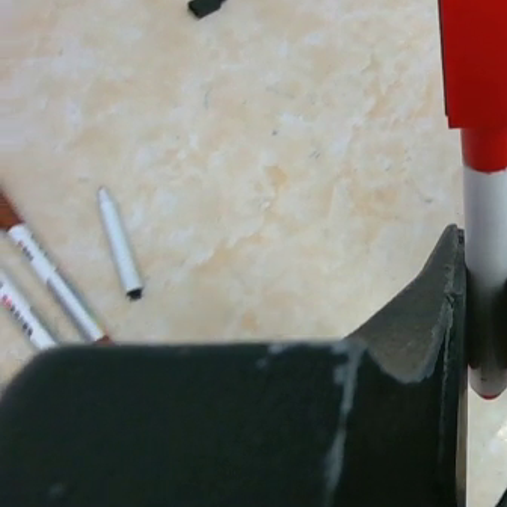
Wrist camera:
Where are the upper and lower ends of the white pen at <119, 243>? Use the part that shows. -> <101, 187> and <136, 299>
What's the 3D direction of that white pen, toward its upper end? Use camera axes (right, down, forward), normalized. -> (-0.34, -0.87, 0.35)
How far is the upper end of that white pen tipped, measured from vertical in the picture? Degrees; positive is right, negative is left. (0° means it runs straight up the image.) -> -17
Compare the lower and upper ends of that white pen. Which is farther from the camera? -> Upper.
